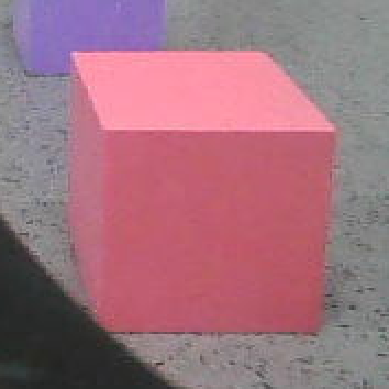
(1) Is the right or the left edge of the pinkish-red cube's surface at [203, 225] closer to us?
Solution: the left edge
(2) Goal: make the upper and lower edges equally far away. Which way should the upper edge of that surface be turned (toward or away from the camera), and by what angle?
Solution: turn it away from the camera by 30°
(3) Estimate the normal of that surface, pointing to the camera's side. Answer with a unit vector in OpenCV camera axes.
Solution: [0.20, 0.46, -0.87]
